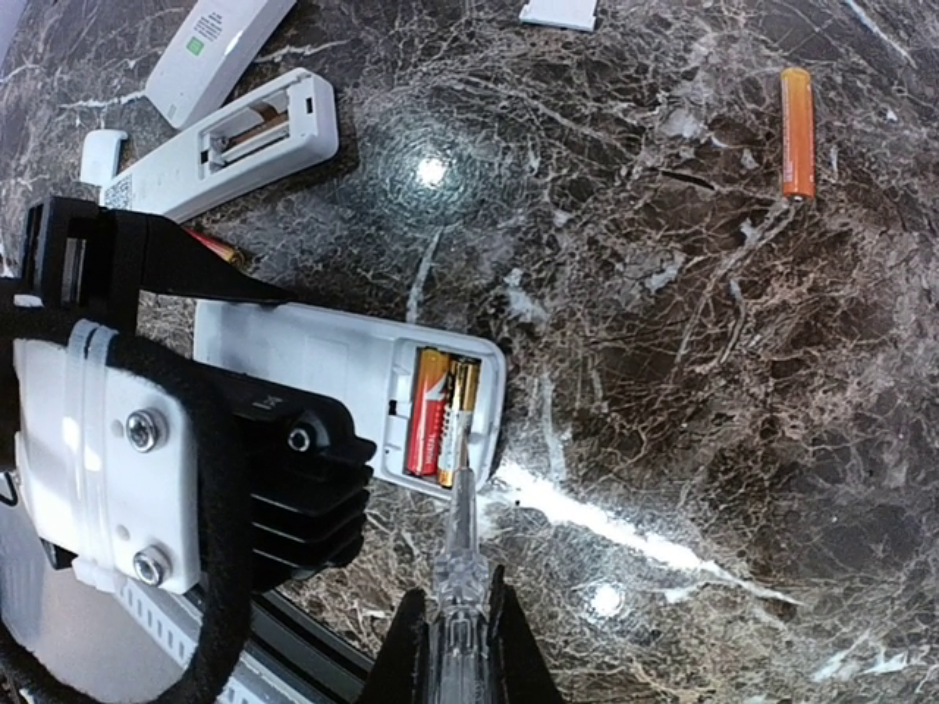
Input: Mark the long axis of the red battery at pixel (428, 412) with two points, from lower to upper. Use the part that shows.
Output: (420, 476) and (436, 349)
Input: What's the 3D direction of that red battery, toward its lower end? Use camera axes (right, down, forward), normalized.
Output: (-0.14, 0.98, 0.15)
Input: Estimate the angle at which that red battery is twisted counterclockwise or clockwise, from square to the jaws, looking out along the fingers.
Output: CW by 9 degrees
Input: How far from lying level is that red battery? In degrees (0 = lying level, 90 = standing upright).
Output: 2 degrees
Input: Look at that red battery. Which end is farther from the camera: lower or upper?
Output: Lower
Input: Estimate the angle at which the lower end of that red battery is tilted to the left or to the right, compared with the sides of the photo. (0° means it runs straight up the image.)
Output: Left by 7 degrees
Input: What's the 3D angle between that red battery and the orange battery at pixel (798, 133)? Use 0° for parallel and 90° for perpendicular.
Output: 2 degrees
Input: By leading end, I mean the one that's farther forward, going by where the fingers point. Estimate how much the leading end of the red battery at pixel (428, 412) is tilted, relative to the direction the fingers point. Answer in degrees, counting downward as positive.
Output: -73
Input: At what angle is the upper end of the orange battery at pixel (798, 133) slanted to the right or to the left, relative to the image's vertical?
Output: Left by 1 degree
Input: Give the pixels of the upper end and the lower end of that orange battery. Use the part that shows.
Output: (796, 68) and (797, 198)
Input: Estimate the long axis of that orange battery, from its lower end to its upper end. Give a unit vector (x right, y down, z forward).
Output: (0.13, -0.98, -0.12)
